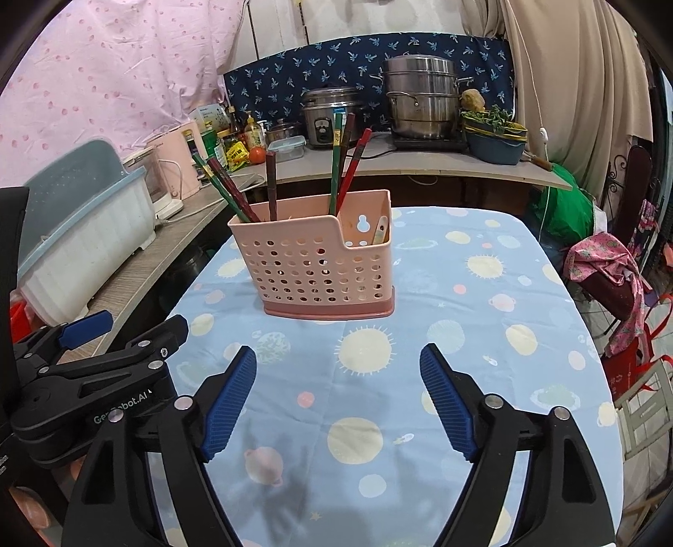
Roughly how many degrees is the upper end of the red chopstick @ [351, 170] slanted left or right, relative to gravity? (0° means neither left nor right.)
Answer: 30 deg right
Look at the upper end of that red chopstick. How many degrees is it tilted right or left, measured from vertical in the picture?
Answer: 21 deg right
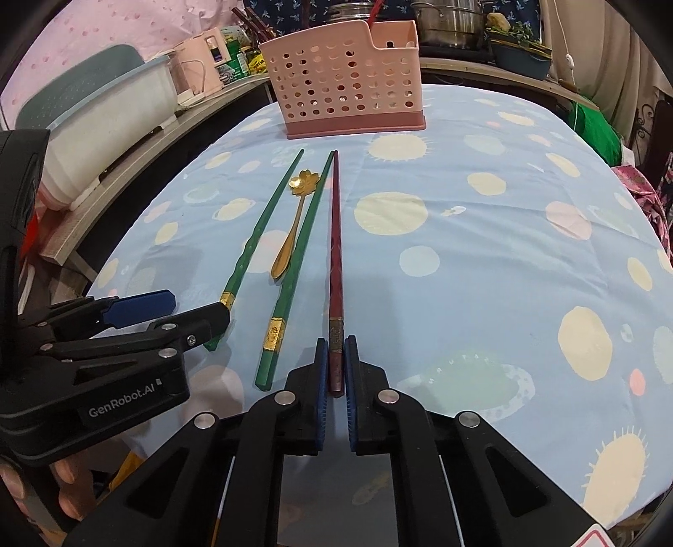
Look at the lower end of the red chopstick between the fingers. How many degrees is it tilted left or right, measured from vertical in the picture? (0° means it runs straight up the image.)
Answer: 0 deg
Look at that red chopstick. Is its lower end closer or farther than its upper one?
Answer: Closer
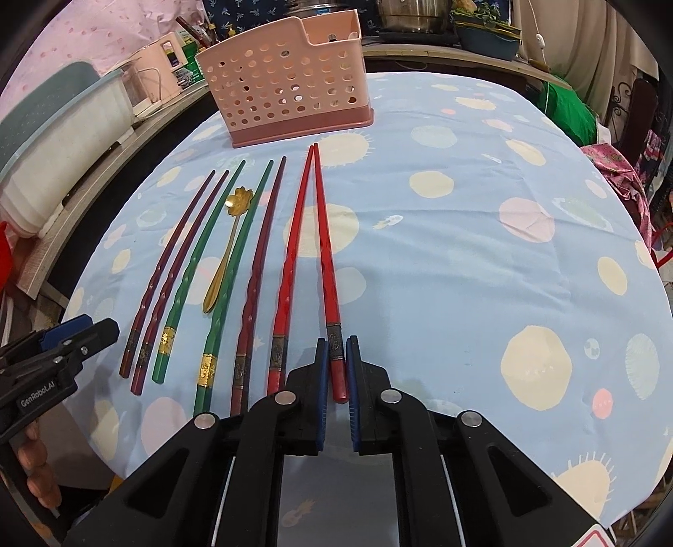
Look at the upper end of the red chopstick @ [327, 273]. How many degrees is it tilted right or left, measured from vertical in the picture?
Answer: 6 deg left
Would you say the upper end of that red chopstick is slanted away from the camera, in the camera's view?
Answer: Yes
